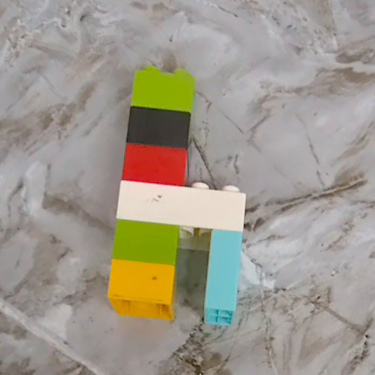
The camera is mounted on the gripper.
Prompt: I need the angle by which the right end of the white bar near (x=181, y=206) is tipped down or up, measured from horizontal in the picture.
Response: 5 degrees down

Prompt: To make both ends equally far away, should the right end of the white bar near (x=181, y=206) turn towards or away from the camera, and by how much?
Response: turn it 1 degree away from the camera

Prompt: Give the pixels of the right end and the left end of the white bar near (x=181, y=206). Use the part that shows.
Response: (x=244, y=212) and (x=117, y=201)

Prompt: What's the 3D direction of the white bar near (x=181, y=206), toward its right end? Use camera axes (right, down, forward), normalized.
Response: x=1.00, y=0.07, z=0.00

